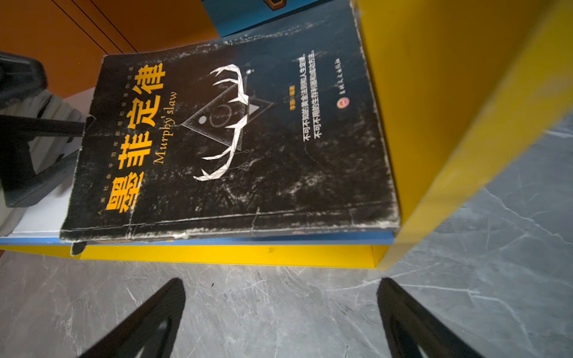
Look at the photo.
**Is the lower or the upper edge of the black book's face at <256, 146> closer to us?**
lower

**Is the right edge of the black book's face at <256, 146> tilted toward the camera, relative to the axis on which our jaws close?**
yes

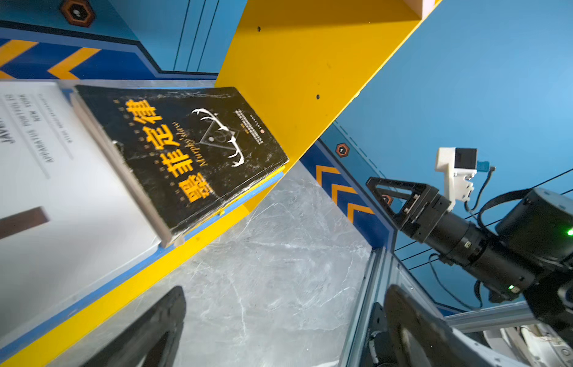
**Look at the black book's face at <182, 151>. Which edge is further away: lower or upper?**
upper

